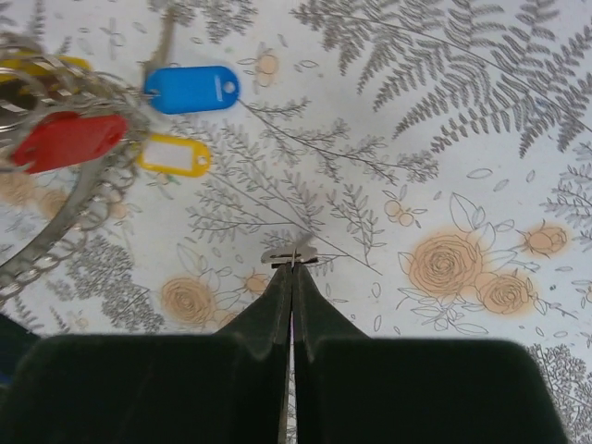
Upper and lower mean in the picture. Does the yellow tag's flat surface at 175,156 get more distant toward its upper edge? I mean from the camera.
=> No.
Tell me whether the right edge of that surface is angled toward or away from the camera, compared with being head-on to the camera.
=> Toward the camera.
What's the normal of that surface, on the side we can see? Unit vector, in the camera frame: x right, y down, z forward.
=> x=-0.15, y=0.34, z=-0.93
